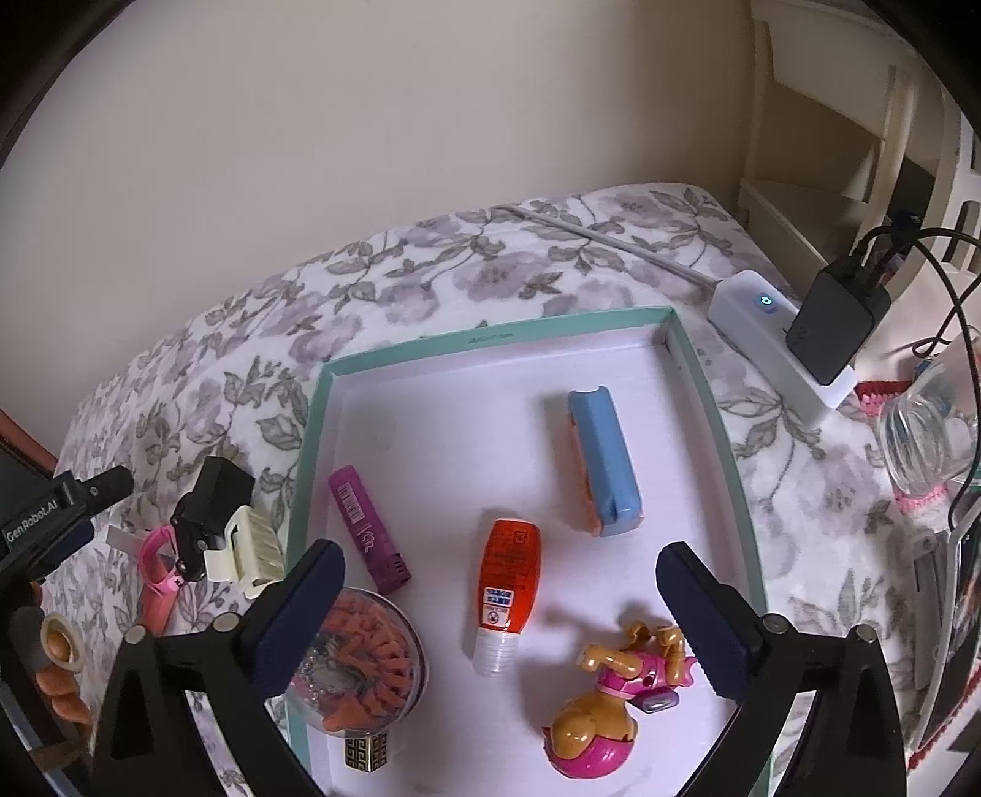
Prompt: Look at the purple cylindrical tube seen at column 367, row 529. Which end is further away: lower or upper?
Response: Upper

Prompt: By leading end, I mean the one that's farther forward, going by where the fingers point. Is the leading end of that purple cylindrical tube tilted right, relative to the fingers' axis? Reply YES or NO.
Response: NO

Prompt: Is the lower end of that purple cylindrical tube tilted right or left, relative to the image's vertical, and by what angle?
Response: Right by 27°

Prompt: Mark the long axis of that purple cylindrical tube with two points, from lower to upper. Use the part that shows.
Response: column 399, row 588 and column 339, row 469

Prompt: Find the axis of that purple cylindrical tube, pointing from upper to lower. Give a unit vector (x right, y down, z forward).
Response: x=0.55, y=0.64, z=-0.53

